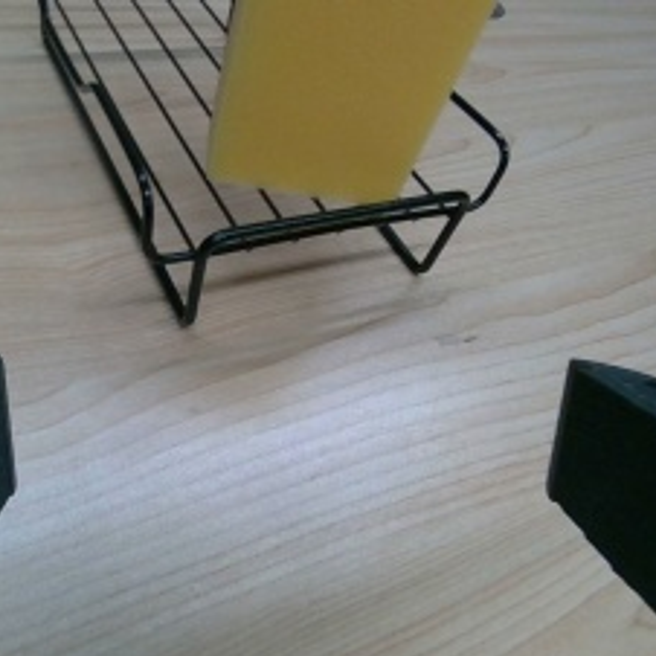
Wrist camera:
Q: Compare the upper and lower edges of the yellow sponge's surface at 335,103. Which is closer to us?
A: the upper edge
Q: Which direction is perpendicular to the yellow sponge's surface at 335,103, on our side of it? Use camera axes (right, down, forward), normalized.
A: x=0.09, y=0.74, z=-0.67
